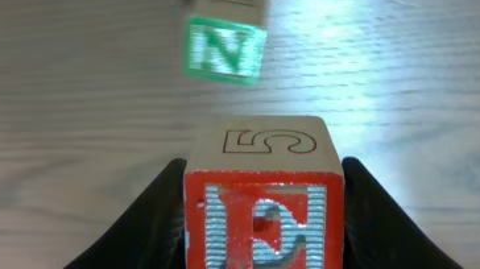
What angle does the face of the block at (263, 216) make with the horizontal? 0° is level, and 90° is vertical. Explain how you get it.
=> Normal (right, down, forward): x=-0.05, y=0.32, z=-0.95
Up: x=-0.11, y=0.73, z=-0.68
Result: 29 degrees
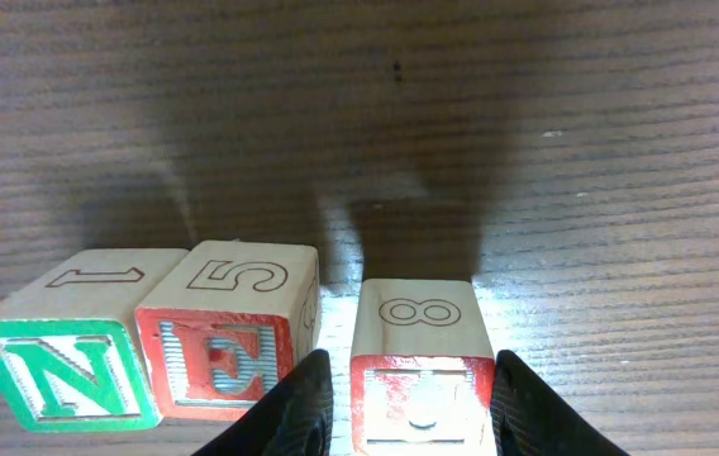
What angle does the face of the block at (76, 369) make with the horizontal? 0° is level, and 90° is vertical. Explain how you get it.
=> Normal (right, down, forward): x=-0.12, y=0.37, z=-0.92
Up: x=-0.08, y=0.40, z=-0.91
Result: 3 degrees
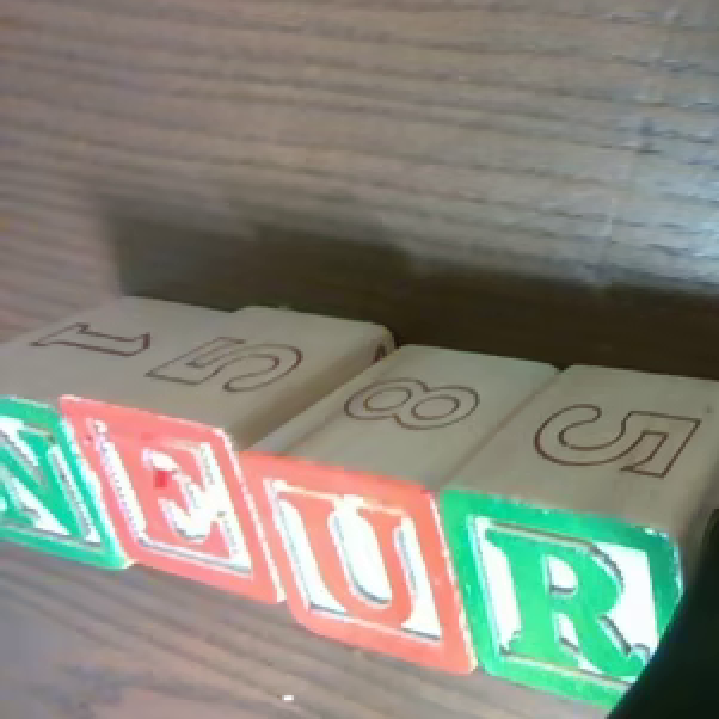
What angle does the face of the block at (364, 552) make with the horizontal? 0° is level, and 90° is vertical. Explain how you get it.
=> Normal (right, down, forward): x=-0.64, y=0.42, z=-0.64
Up: x=-0.65, y=0.44, z=-0.61
Result: 2 degrees
